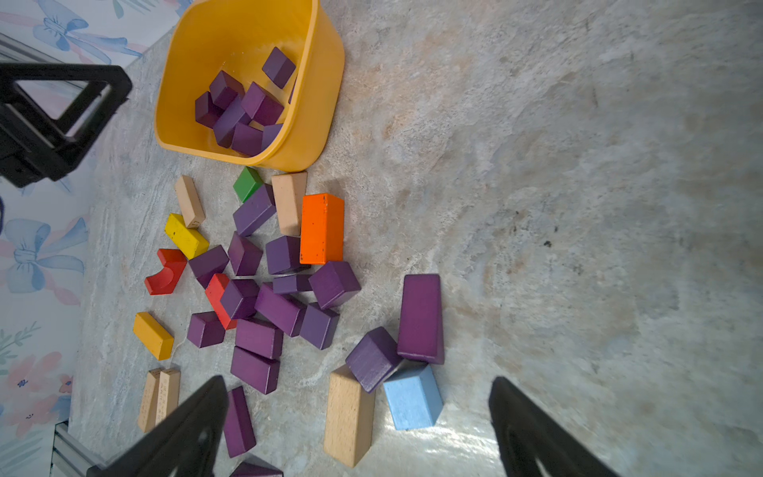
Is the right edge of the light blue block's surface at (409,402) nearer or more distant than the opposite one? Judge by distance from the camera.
Nearer.

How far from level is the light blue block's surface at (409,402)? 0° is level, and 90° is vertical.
2°.

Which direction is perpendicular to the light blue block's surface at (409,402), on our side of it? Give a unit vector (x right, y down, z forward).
(-0.38, -0.08, -0.92)

